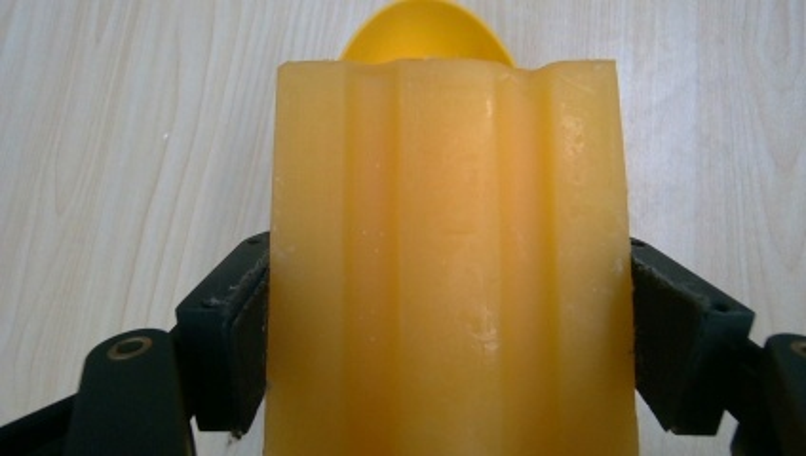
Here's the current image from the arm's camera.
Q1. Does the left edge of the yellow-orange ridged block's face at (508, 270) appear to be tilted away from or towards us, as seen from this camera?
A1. Towards.

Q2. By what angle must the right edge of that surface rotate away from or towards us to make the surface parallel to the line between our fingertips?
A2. Turn it towards us by 4°.

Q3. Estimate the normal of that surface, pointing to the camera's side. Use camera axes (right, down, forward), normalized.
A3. [0.07, -0.08, -0.99]

